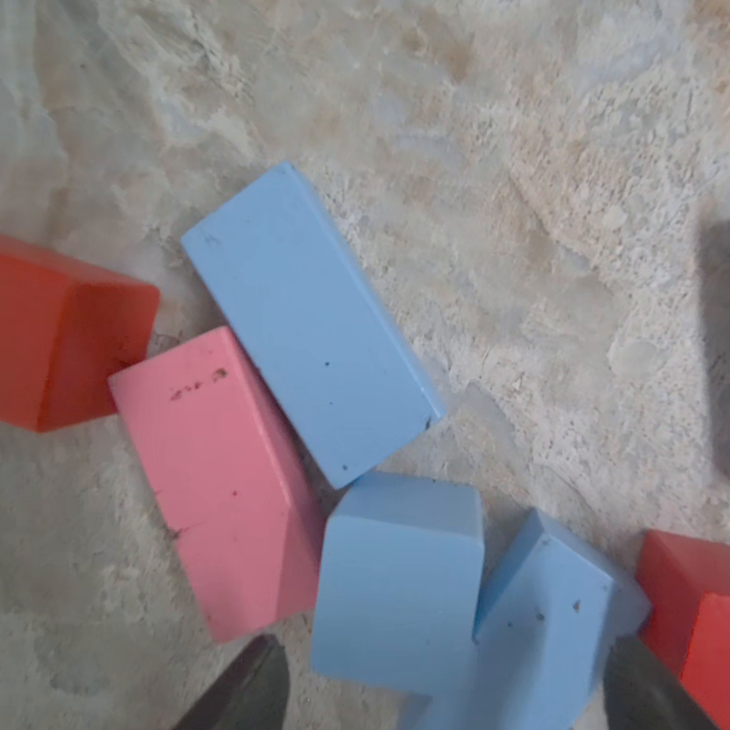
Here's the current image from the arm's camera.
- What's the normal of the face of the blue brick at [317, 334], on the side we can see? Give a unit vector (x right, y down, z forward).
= [-0.18, 0.12, -0.98]
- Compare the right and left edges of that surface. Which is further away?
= The left edge
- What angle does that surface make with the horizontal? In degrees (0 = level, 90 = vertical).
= 2°
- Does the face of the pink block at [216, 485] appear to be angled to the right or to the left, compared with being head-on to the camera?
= To the left
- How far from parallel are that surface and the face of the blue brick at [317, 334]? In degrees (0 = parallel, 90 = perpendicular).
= 2°
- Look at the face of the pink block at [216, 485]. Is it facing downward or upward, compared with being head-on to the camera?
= Downward
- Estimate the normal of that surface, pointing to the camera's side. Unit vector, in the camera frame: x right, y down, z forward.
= [-0.17, 0.10, -0.98]
